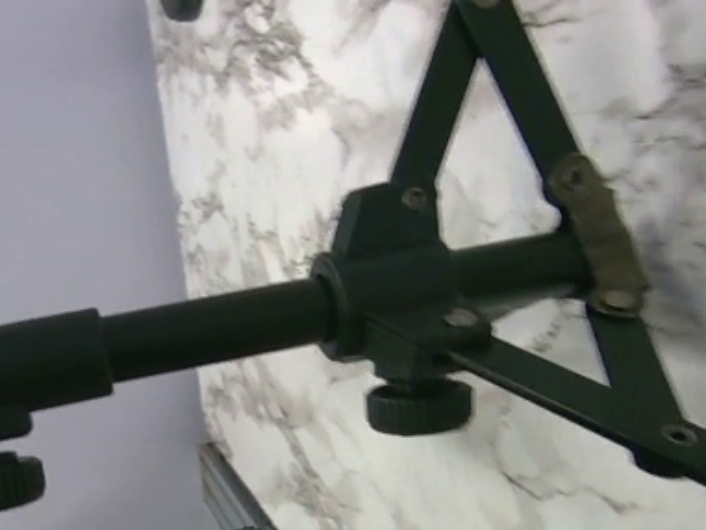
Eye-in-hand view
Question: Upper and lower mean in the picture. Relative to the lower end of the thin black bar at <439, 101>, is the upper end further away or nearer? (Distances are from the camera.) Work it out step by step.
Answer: Ends: upper <468, 6>; lower <413, 186>
Axis, lower to upper (right, down, forward): x=0.25, y=-0.91, z=0.32
Result: further away

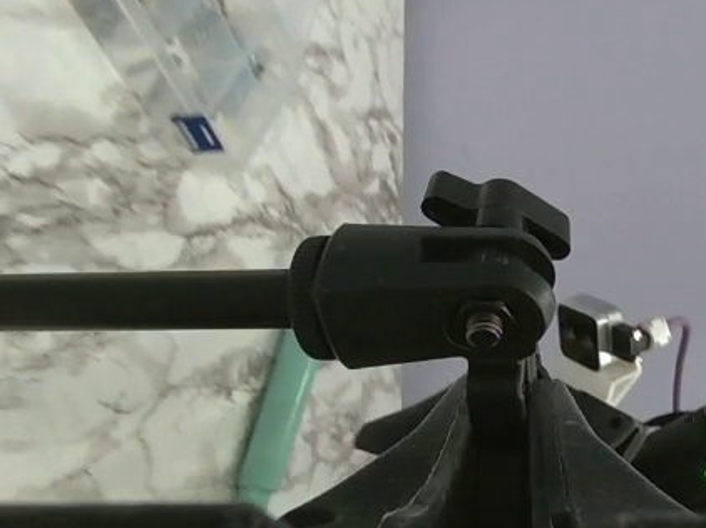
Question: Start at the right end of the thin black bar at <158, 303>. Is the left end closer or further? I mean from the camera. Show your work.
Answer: Ends: left <0, 306>; right <288, 300>
Axis, right to left (right, down, forward): x=-0.94, y=0.03, z=0.35
Result: further

